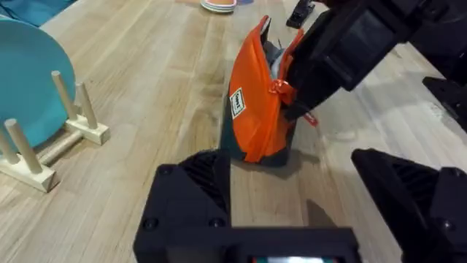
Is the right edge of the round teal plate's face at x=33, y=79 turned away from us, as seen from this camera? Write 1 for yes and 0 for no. 1
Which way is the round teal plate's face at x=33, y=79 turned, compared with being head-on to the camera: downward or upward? Downward.
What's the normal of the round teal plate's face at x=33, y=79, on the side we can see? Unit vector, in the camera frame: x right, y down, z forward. [0.90, 0.30, -0.32]
